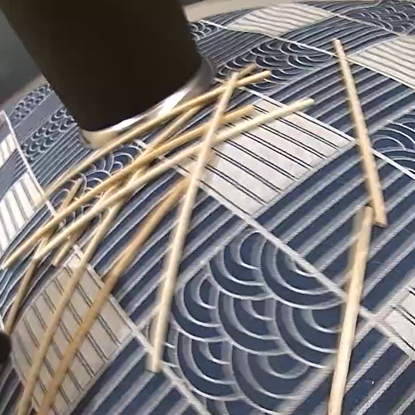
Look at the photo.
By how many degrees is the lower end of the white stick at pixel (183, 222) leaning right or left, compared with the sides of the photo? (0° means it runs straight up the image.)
15 deg left

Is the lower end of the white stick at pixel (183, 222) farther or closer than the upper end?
closer

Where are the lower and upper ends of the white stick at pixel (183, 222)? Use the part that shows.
(153, 372) and (233, 78)

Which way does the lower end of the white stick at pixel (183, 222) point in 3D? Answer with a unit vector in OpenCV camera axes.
(-0.19, 0.82, -0.54)

